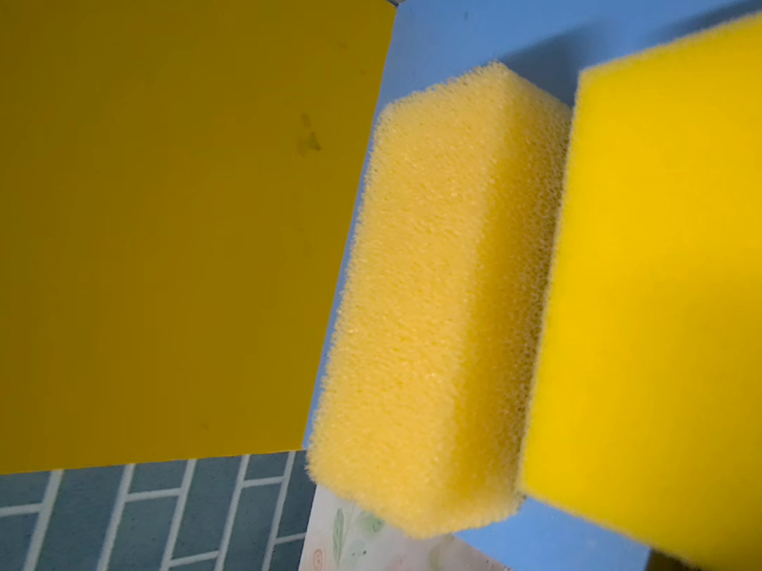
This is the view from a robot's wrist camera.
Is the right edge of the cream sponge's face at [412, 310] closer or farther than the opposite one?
closer

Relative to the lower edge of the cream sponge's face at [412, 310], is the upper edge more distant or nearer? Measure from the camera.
more distant

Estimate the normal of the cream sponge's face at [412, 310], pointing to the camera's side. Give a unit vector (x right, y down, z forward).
[-0.90, -0.18, -0.41]

